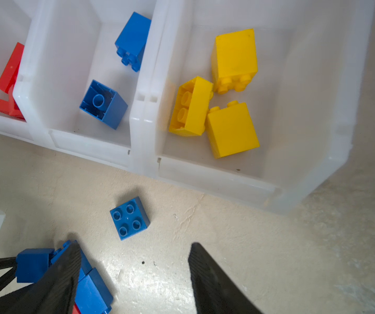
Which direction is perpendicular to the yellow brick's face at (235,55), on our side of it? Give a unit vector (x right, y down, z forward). [0.03, -0.06, -1.00]
